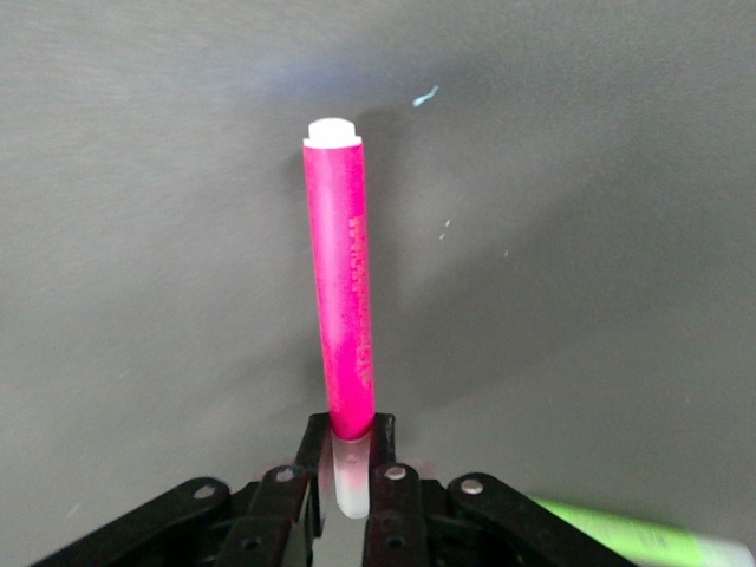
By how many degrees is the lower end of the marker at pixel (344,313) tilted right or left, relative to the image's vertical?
3 degrees right
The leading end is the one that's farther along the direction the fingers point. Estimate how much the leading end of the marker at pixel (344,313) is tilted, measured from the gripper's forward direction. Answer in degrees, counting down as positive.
72
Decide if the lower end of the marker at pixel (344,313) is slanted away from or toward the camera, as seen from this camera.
away from the camera
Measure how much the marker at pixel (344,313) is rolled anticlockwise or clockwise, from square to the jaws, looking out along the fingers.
0 degrees
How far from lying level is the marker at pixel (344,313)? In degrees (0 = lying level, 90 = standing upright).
1 degree
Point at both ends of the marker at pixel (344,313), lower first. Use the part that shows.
(356,517) and (333,118)
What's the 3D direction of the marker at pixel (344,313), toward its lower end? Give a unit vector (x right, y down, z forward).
x=0.02, y=0.92, z=0.38
